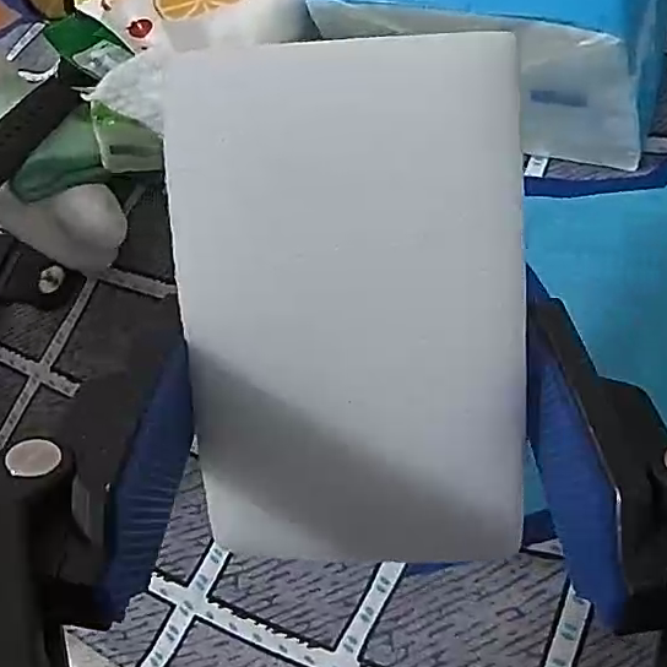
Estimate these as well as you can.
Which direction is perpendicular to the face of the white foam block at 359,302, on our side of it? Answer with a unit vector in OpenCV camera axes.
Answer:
x=-0.20, y=0.22, z=-0.96
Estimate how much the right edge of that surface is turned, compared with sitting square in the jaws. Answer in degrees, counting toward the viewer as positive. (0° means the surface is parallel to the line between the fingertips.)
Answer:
9
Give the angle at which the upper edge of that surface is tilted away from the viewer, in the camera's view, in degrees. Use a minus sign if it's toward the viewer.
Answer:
-10
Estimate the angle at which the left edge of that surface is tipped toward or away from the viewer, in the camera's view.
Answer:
9° away from the viewer
